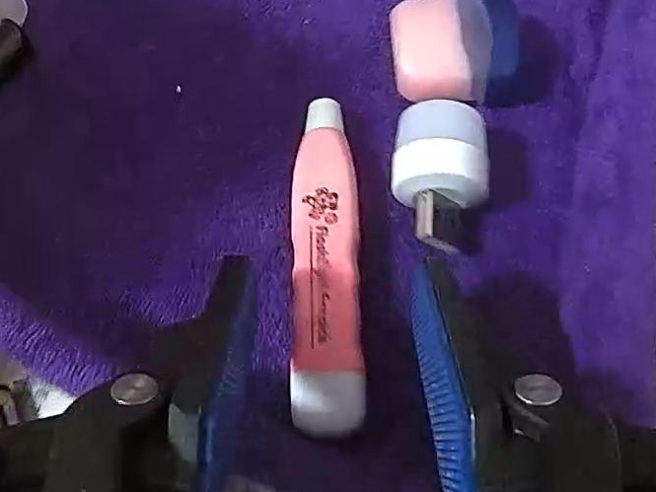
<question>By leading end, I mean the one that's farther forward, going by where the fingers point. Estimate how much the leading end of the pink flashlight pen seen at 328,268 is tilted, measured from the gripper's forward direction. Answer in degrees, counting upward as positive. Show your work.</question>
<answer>Ends: upper 324,99; lower 332,437
Axis, lower to upper (right, down, forward): x=-0.02, y=-0.91, z=0.41
Fingers: x=0.01, y=-0.45, z=0.89
Result: 39</answer>
